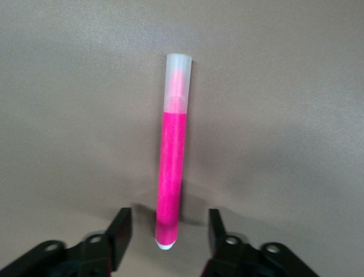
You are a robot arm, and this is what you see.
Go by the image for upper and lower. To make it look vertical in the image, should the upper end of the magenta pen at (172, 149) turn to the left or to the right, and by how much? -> Turn it left by 4°.
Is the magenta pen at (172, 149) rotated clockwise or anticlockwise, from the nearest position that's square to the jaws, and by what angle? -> Clockwise by 5°.
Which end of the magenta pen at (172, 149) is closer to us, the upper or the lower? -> Upper.
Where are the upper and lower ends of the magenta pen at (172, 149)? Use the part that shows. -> (179, 53) and (165, 249)
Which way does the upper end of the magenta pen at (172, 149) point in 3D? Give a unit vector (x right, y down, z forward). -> x=0.08, y=-0.98, z=-0.15
